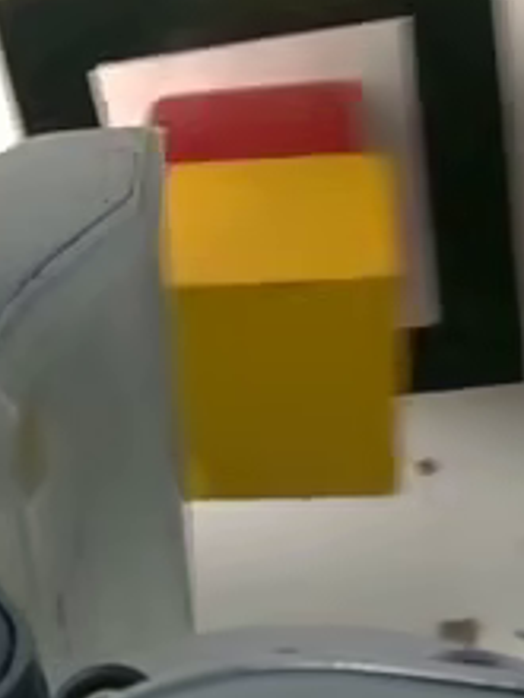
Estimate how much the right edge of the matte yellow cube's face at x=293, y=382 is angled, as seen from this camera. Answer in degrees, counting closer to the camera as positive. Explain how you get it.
Normal (right, down, forward): (-0.08, 0.53, -0.85)
Result: 4
